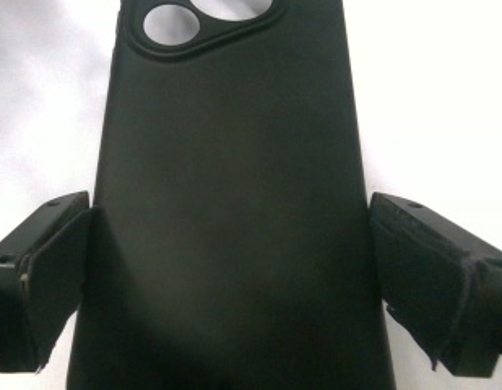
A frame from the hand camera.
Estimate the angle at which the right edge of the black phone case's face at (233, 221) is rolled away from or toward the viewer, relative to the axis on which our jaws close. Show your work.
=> Normal (right, down, forward): (0.11, -0.30, -0.95)
Line between the fingertips: (0.98, 0.01, 0.17)
Result: 3° toward
